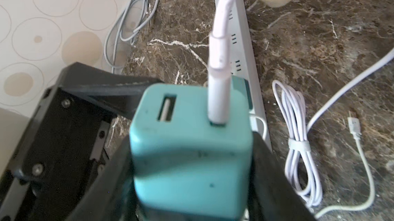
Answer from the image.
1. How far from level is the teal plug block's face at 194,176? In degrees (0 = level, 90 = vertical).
53°
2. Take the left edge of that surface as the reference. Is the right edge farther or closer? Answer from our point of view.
closer
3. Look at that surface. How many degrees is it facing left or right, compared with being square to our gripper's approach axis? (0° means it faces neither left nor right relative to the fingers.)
left by 6°
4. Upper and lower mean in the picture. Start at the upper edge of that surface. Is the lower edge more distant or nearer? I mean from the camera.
more distant
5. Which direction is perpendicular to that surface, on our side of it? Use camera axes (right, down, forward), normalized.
(-0.10, 0.58, -0.81)
